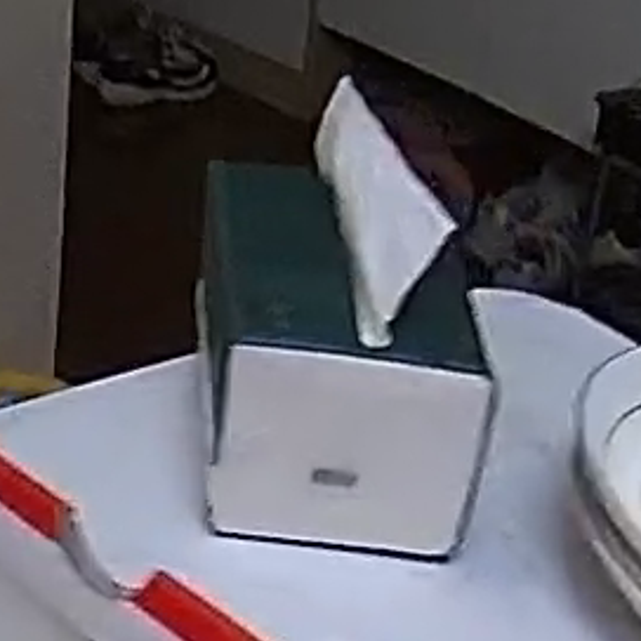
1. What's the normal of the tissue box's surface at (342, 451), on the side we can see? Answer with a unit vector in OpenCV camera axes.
x=0.06, y=0.48, z=-0.87
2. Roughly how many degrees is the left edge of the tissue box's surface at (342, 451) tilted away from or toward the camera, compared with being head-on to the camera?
4 degrees toward
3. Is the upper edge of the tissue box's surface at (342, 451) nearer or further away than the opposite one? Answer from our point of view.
nearer
